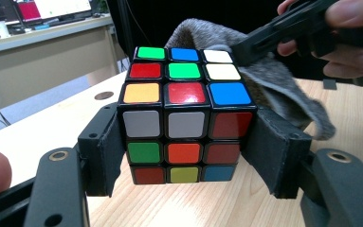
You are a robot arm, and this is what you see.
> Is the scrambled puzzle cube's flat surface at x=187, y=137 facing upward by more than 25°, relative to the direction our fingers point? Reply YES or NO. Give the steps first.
Normal (right, down, forward): (0.07, 0.54, -0.84)
Fingers: (-0.09, -0.30, 0.95)
Result: NO
